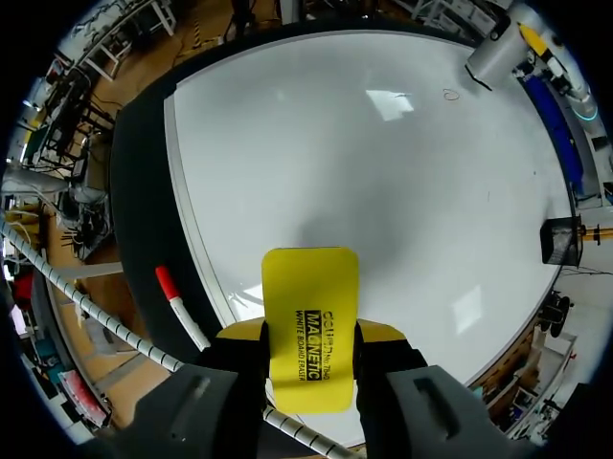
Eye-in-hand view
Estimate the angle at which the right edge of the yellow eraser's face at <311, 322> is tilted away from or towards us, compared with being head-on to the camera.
4 degrees away.
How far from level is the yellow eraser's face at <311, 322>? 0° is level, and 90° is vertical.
5 degrees.
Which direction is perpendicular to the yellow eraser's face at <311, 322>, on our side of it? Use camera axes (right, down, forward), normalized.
x=0.03, y=-0.14, z=-0.99
